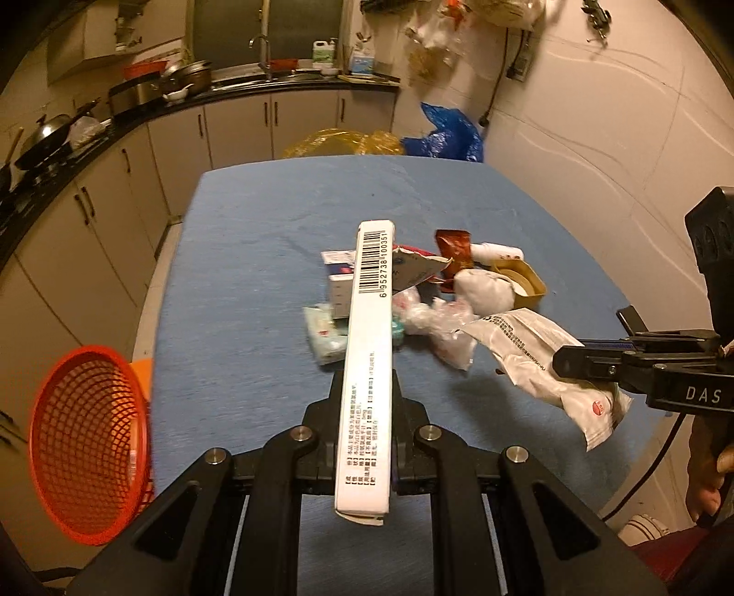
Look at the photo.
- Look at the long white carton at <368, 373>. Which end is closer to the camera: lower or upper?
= Lower
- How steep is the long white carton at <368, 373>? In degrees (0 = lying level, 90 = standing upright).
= 5°
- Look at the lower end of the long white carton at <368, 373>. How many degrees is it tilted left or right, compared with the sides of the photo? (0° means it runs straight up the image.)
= Left by 3°
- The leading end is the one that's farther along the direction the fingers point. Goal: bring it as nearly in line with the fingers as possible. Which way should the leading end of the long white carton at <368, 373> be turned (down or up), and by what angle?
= Turn it down by 39°
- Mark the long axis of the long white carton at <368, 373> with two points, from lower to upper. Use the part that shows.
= <359, 524> and <377, 219>
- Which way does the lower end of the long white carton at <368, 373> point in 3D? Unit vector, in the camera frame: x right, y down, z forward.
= [-0.06, 0.80, -0.60]
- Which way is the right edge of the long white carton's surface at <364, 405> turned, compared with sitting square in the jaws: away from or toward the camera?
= Toward
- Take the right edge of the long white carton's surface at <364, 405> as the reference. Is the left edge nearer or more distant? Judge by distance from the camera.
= More distant
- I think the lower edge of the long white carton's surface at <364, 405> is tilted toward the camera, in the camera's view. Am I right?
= Yes
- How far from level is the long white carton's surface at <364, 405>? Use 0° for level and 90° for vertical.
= 16°
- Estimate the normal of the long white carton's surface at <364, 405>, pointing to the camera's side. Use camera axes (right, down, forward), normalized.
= [-0.15, -0.60, -0.79]
